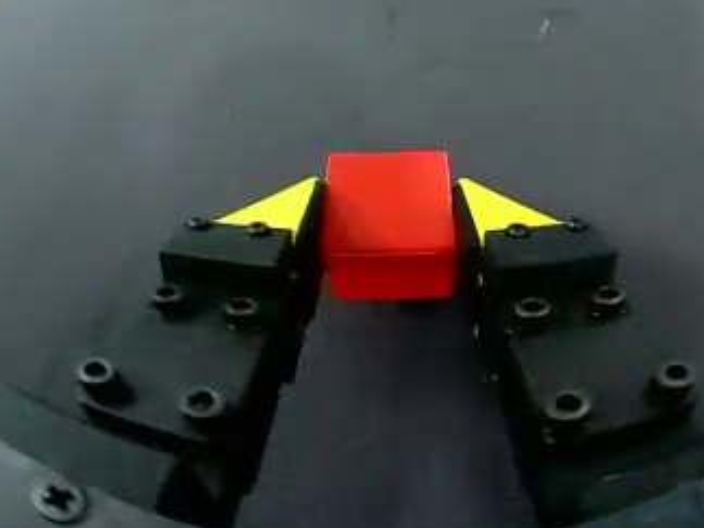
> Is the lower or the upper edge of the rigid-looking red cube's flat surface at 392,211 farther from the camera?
upper
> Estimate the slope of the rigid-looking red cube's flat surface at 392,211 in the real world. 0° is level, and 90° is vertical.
3°
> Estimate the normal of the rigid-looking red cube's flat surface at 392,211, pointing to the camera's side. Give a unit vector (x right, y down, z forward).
[-0.05, -0.45, -0.89]
